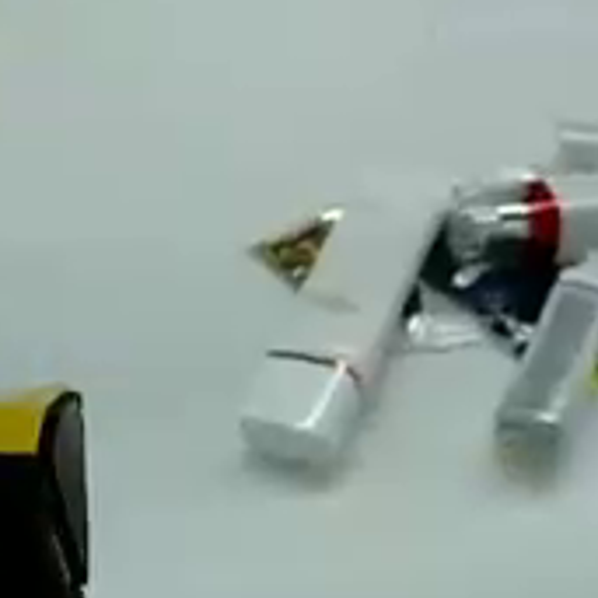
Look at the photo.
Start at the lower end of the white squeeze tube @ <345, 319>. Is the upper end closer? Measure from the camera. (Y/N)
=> N
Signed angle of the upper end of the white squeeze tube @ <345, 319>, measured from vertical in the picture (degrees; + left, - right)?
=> -26
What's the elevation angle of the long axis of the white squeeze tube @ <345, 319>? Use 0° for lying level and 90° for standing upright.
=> 1°.
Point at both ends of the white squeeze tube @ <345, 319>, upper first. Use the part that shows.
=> <415, 175> and <276, 463>
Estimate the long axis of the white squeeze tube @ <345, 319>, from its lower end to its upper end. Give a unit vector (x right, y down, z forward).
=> x=0.38, y=-0.66, z=0.65
